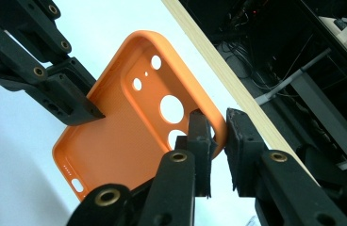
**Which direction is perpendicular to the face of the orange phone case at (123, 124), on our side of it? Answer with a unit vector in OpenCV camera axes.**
x=-0.46, y=0.29, z=-0.84

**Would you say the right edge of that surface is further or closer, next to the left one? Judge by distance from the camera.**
Closer.

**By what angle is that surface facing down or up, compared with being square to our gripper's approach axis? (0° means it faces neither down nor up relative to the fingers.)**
0 degrees.

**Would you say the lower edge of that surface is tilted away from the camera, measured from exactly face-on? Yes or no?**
Yes.

